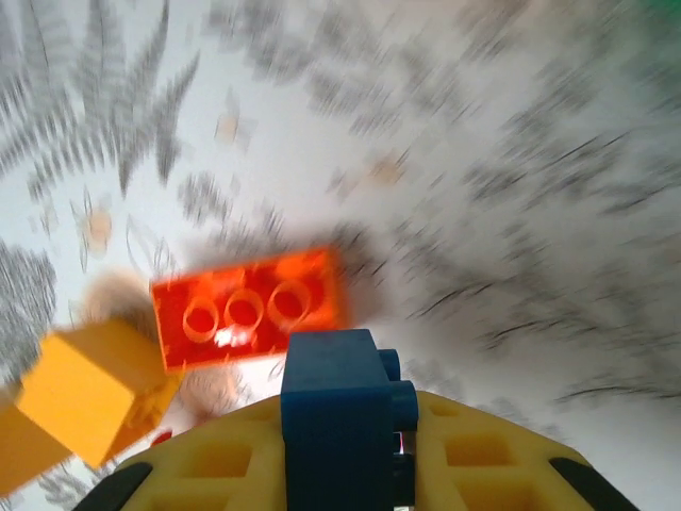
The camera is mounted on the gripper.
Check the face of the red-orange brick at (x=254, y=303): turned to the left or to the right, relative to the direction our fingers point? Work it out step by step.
Normal (right, down, forward): (-0.20, 0.03, -0.98)
Fingers: (0.00, -0.42, 0.91)
Result: Left.
